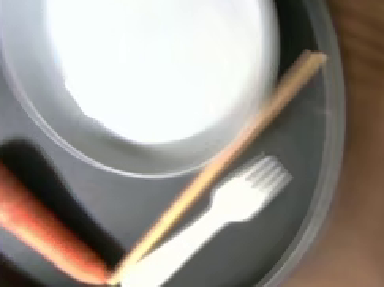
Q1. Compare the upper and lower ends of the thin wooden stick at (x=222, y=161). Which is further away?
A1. The lower end.

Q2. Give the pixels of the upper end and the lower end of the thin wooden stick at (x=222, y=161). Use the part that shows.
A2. (x=322, y=53) and (x=108, y=284)

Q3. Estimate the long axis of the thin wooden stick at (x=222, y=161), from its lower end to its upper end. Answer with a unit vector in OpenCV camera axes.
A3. x=0.55, y=-0.66, z=-0.51

